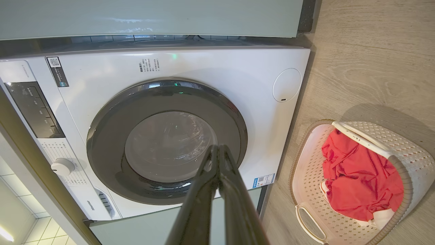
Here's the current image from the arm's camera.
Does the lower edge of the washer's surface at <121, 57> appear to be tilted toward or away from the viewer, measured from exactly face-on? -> away
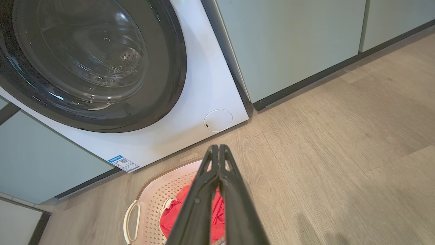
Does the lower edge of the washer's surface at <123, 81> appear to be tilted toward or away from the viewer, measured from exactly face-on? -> away
